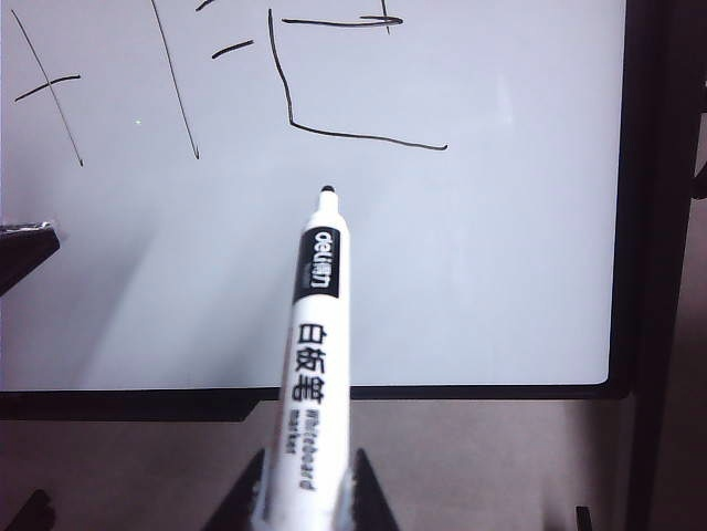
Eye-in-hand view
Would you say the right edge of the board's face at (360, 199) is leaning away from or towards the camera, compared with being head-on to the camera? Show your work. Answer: Normal (right, down, forward): [-0.18, 0.55, -0.82]
Result: Towards the camera
